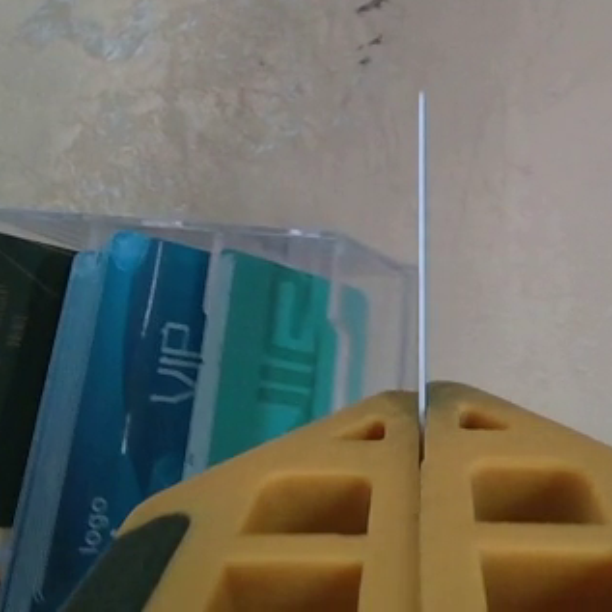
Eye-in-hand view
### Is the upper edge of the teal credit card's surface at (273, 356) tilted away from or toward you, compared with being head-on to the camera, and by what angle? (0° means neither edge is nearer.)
4° away from me

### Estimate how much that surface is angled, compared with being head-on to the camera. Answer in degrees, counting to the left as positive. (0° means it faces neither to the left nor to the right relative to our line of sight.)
-40

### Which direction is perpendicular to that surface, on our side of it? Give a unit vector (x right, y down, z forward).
x=0.67, y=-0.10, z=-0.73

